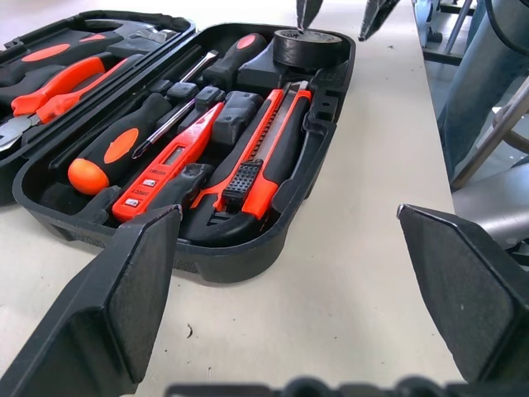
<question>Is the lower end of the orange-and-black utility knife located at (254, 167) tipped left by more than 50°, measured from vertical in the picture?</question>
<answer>nope</answer>
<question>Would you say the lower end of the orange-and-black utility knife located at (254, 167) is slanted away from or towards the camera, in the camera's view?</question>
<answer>towards</answer>
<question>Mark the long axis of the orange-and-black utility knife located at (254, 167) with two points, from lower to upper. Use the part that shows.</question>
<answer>(204, 251) and (304, 81)</answer>
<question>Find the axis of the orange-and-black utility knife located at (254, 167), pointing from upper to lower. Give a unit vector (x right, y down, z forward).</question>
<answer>(-0.34, 0.67, -0.66)</answer>
